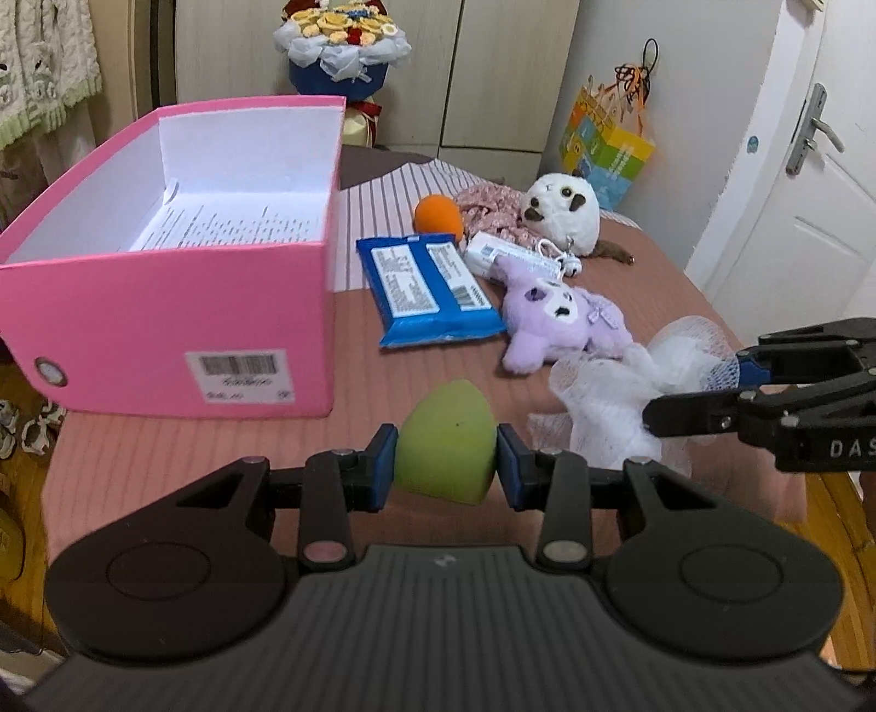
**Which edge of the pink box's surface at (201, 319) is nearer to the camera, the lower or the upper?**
The upper edge

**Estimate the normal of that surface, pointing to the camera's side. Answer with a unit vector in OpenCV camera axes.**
x=0.16, y=0.74, z=-0.66

